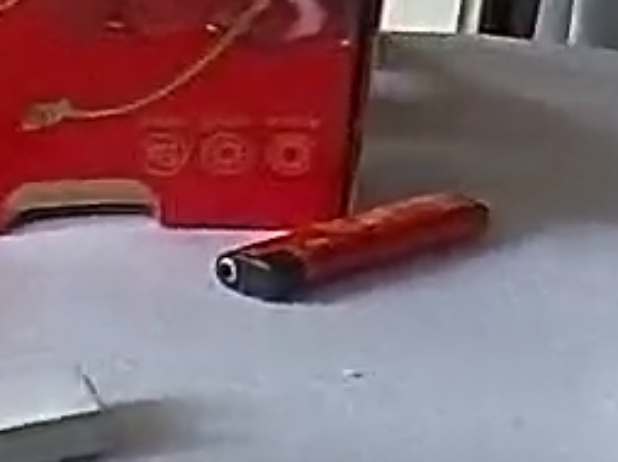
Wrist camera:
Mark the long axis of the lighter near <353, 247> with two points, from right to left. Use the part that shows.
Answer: <489, 211> and <219, 289>
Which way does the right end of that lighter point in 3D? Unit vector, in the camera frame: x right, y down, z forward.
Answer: (0.69, -0.21, 0.69)
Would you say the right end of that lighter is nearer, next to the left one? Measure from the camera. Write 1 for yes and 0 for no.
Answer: 0
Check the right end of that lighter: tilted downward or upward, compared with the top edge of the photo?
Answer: Upward.
